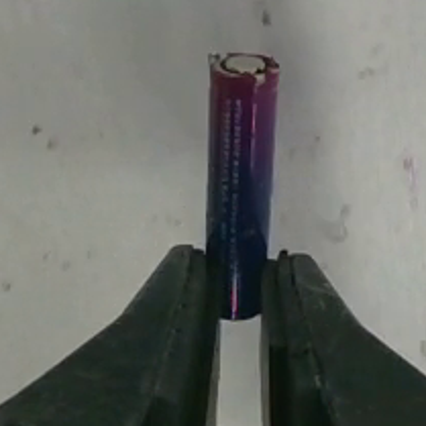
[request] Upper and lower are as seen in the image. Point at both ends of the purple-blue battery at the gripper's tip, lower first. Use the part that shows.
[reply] x=239, y=319 and x=244, y=54
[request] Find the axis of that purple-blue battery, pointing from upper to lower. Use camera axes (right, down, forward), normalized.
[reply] [-0.01, 0.90, 0.43]
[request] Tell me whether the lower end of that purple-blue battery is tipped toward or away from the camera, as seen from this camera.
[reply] away from the camera
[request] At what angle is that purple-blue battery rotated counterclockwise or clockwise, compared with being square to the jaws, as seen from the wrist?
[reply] 1° clockwise
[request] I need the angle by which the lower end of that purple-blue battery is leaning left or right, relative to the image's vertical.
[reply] 1° left
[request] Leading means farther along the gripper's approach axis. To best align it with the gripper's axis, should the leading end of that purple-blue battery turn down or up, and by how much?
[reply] turn it 62° down
